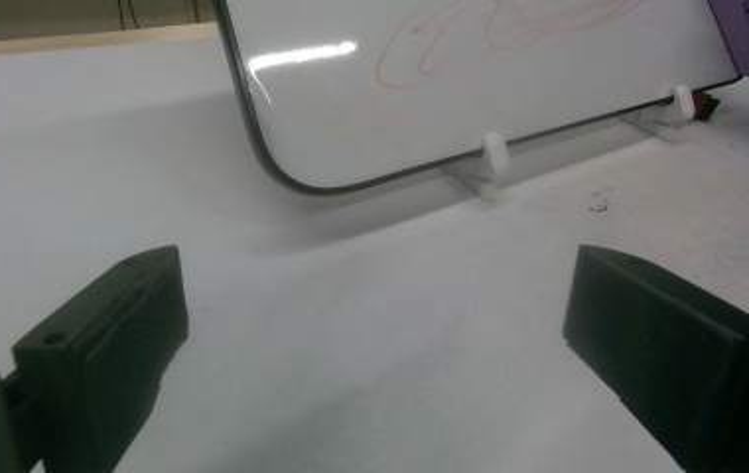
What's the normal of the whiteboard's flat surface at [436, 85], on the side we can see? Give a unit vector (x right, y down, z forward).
[0.49, 0.03, -0.87]
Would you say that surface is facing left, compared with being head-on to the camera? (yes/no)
No
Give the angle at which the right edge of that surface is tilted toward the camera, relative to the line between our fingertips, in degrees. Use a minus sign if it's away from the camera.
-23
